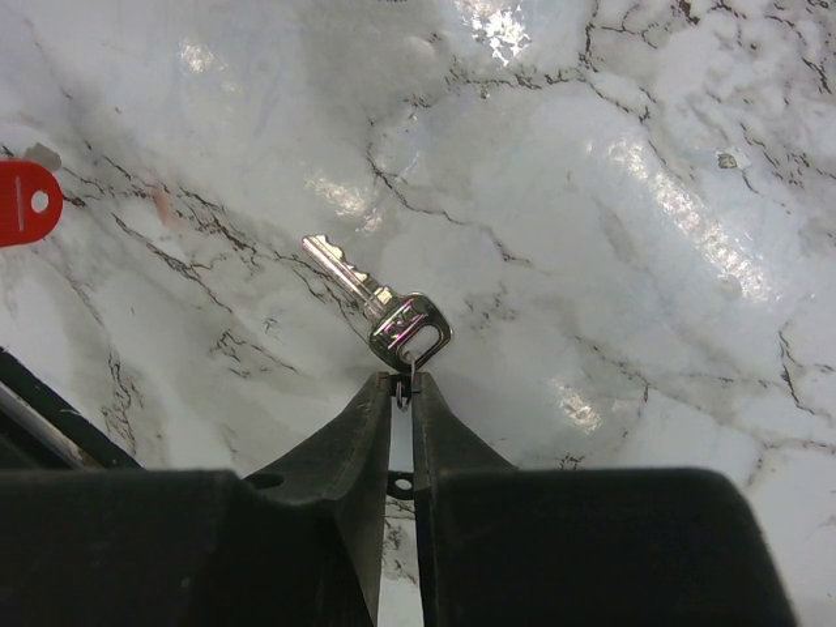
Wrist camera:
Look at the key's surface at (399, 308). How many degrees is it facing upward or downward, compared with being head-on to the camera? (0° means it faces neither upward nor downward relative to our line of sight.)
downward by 15 deg
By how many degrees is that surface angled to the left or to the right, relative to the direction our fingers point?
to the left by 9 deg
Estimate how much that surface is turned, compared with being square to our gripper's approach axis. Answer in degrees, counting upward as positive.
34
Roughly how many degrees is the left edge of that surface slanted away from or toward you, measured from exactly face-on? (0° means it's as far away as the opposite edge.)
away from me by 10 deg
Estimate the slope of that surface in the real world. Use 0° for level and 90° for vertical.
4 deg
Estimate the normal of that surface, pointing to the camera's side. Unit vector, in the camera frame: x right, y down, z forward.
[-0.14, 0.27, -0.95]
